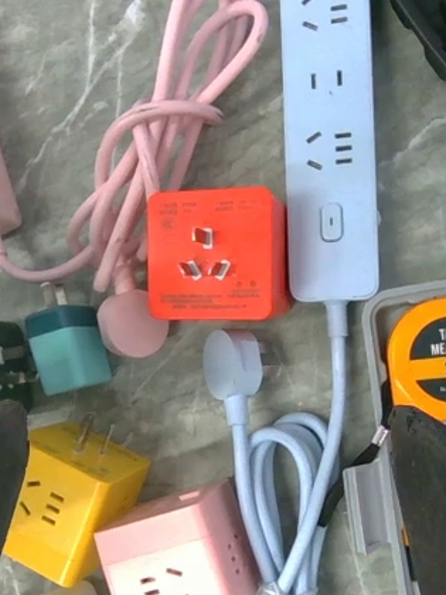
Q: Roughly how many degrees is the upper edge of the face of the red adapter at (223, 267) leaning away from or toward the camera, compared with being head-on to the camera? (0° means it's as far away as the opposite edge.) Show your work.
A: Normal (right, down, forward): x=-0.24, y=-0.02, z=-0.97
Result: away from the camera by 4 degrees
